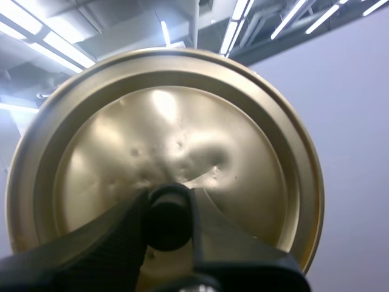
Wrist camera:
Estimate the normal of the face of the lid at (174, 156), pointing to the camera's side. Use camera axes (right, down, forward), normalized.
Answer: (0.02, -0.03, -1.00)
